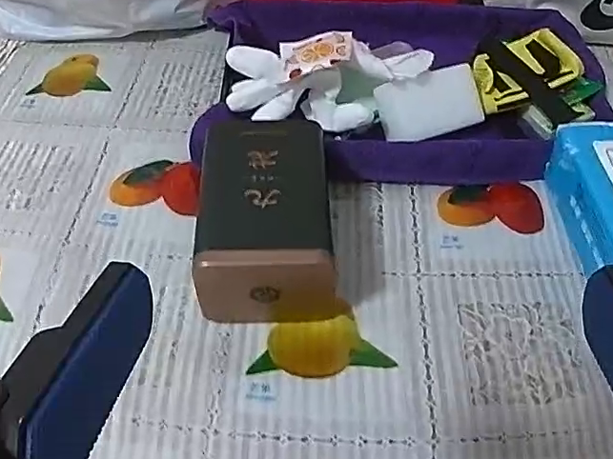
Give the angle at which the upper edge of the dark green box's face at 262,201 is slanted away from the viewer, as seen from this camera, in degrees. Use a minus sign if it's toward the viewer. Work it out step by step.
Normal (right, down, forward): [0.01, -0.62, -0.79]
Result: 41
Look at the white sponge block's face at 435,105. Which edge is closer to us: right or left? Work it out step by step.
Normal (right, down, forward): [0.22, -0.10, -0.97]
Result: left
